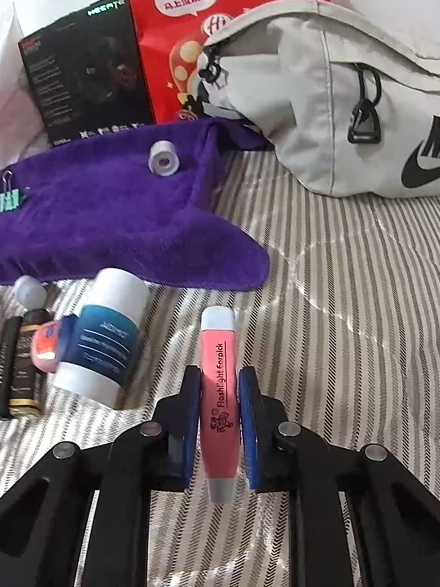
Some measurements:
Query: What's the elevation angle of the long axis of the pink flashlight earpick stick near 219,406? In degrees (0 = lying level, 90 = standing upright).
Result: 4 degrees
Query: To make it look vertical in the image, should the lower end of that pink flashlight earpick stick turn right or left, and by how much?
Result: turn it 1 degree left
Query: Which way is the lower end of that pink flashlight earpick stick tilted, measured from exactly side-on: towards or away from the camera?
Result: towards
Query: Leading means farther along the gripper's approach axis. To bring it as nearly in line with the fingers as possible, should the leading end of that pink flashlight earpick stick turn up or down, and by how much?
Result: turn it 45 degrees down
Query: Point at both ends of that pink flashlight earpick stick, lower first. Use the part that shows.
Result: 221,504 and 216,306
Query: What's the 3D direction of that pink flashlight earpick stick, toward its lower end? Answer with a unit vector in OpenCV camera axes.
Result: x=0.02, y=0.85, z=-0.53
